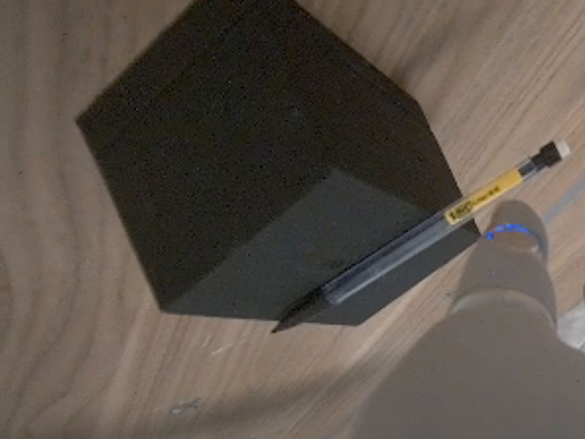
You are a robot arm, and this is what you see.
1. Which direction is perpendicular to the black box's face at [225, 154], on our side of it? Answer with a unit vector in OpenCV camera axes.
[-0.73, -0.20, -0.65]
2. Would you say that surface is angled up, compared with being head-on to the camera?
yes
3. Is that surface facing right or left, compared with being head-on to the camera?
left
